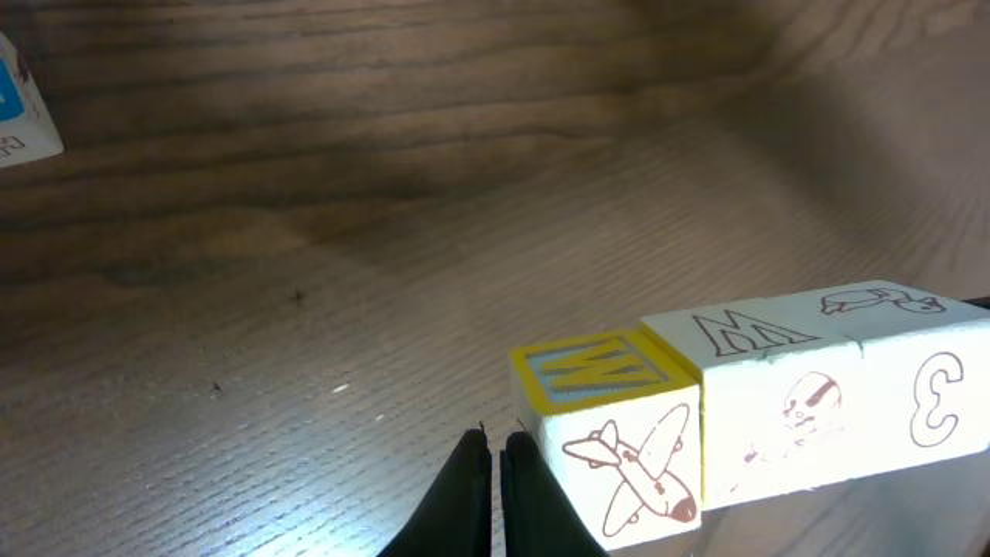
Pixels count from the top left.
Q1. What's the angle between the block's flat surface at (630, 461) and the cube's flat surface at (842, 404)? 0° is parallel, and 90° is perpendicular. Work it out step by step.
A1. Normal (right, down, forward): x=0.16, y=0.21, z=-0.97
Other normal: x=0.14, y=0.20, z=-0.97
Result: 1 degree

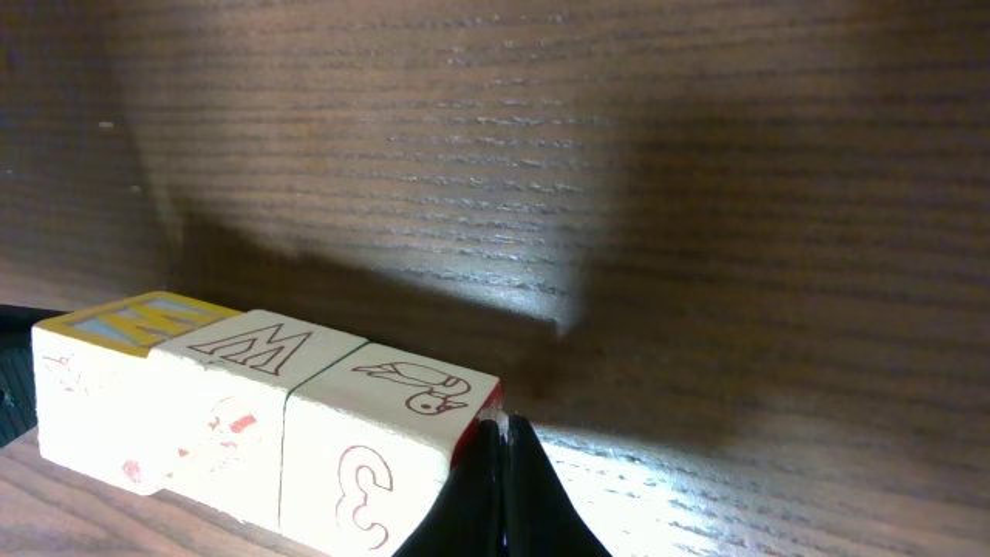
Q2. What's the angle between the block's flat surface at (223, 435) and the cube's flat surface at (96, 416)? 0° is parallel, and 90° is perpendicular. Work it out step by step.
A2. Normal (right, down, forward): x=-0.24, y=0.15, z=-0.96
Other normal: x=-0.25, y=0.16, z=-0.96
Result: 1 degree

